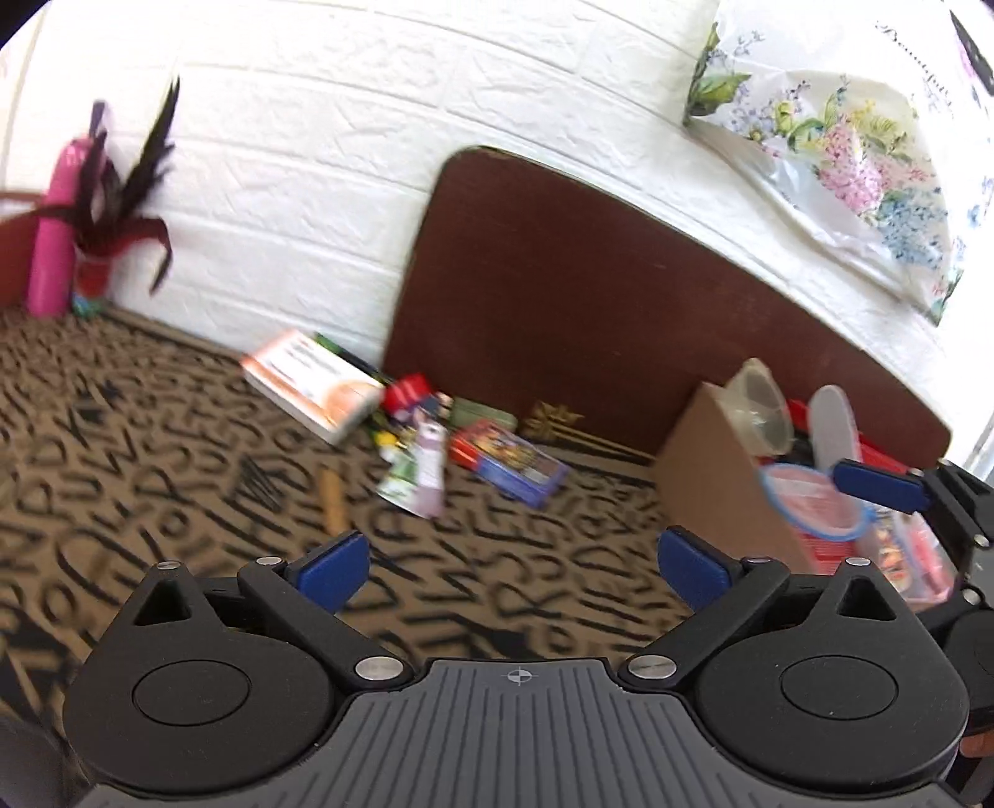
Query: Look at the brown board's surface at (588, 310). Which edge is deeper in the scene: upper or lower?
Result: lower
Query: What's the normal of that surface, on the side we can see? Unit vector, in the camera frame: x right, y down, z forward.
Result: [0.01, 0.46, -0.89]
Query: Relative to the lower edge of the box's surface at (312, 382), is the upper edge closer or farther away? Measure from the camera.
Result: farther away
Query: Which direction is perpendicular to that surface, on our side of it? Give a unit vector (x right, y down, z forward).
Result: [0.20, -0.66, -0.72]
